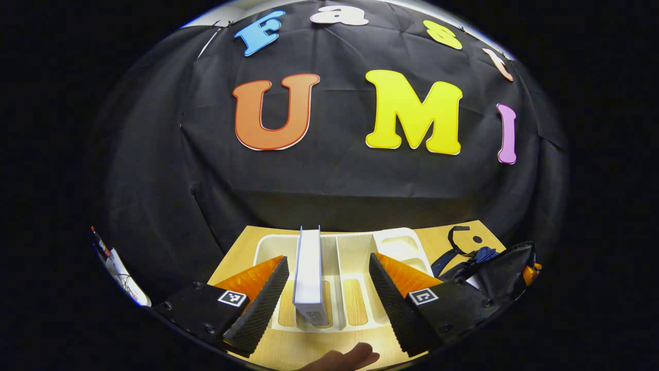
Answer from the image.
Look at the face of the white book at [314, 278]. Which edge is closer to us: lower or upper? lower
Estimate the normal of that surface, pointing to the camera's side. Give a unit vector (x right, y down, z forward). x=-0.07, y=-0.93, z=-0.37
